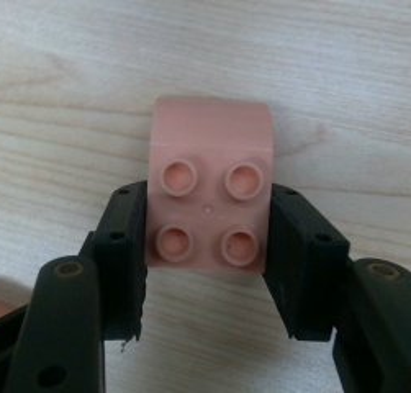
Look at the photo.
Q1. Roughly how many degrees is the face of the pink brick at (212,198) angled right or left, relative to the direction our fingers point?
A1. 2 degrees left.

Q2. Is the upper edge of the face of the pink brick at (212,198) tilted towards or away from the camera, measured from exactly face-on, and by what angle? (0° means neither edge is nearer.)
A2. 12 degrees towards.

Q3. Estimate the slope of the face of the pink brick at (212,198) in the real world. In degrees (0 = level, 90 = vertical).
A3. 9 degrees.

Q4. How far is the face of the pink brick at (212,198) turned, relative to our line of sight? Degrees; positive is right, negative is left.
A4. 5

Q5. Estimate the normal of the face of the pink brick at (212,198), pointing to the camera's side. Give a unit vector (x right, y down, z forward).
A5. x=0.07, y=0.20, z=-0.98

